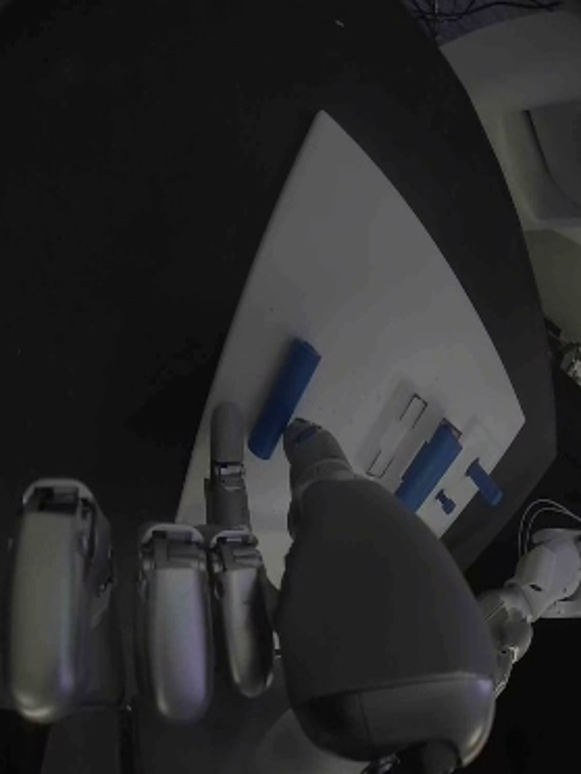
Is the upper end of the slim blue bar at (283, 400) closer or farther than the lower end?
closer
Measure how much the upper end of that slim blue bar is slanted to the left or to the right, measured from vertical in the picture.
to the right by 25°
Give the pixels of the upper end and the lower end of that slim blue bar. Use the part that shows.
(310, 344) and (256, 455)
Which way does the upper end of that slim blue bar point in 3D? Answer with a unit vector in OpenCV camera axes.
x=0.50, y=-0.84, z=-0.22
